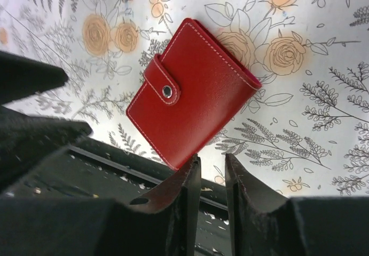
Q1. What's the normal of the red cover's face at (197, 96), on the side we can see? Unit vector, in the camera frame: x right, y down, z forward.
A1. x=-0.52, y=0.20, z=-0.83

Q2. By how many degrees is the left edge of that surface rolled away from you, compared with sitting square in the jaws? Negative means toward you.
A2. 24

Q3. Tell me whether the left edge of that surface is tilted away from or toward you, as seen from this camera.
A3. Away.

